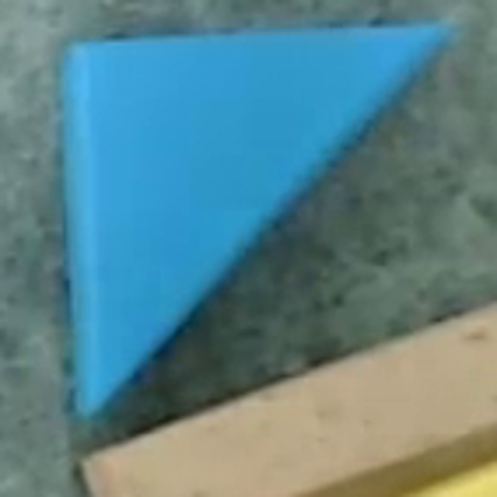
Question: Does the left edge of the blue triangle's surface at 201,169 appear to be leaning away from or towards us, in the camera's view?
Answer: towards

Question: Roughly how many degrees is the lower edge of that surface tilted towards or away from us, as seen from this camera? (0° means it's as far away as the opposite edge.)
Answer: towards by 8 degrees

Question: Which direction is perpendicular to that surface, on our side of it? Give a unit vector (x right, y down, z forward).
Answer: (0.18, -0.09, -0.98)

